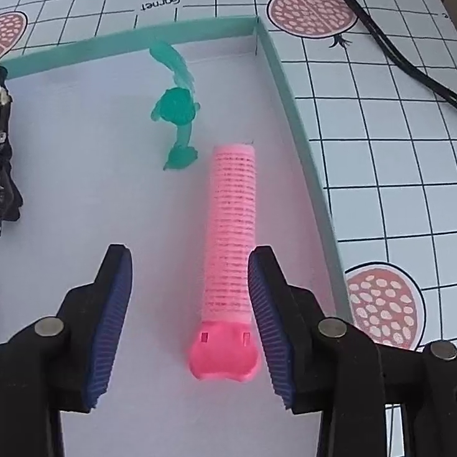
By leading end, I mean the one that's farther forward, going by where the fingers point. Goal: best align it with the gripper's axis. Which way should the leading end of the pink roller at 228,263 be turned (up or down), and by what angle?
turn it down by 44°
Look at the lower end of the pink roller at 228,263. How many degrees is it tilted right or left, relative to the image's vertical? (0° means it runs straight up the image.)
left by 3°
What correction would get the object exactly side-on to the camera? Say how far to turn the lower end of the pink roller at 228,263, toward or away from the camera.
turn it away from the camera by 17°
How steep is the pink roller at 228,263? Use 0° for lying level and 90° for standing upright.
3°
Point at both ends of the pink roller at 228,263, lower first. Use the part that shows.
222,380 and 232,144
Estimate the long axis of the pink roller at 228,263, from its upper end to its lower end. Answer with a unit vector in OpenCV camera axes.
x=-0.03, y=0.94, z=-0.35
